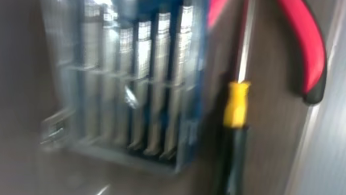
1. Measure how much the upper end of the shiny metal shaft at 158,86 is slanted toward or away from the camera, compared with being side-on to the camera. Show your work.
Ends: upper 165,11; lower 152,155
Axis, lower to upper (right, down, forward): (0.12, -0.96, -0.25)
Result: toward the camera by 14°
